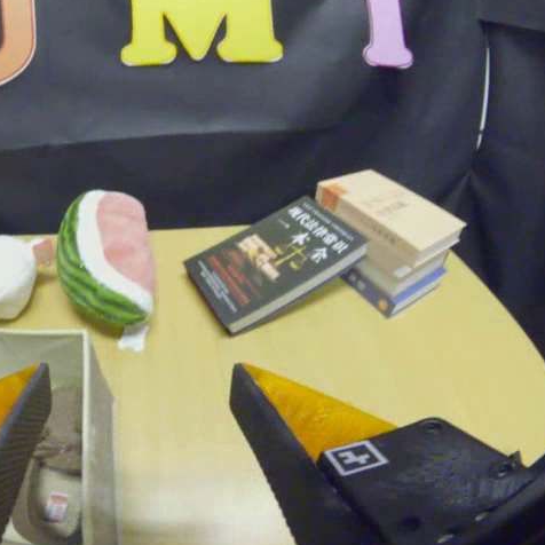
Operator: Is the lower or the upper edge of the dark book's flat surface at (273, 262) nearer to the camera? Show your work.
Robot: Normal (right, down, forward): (-0.13, -0.59, -0.79)
Result: the lower edge
